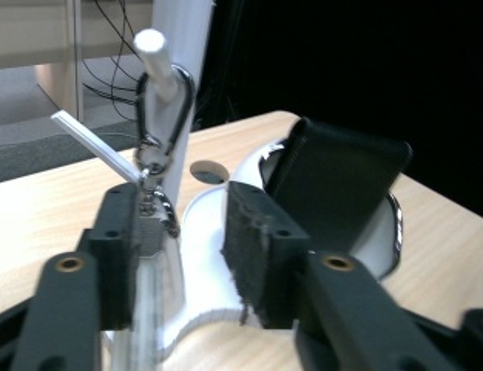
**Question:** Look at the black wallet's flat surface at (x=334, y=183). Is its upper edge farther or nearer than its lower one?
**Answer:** nearer

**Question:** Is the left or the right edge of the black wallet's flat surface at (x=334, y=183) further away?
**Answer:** the right edge

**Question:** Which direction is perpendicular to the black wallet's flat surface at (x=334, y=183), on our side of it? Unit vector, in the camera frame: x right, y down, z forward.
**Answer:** x=0.39, y=0.43, z=-0.82

